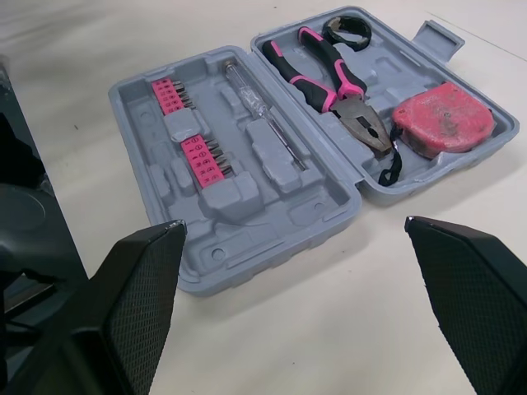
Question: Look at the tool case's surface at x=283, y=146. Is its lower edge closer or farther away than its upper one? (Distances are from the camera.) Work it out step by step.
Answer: Normal (right, down, forward): [-0.12, -0.53, -0.84]
Result: Closer

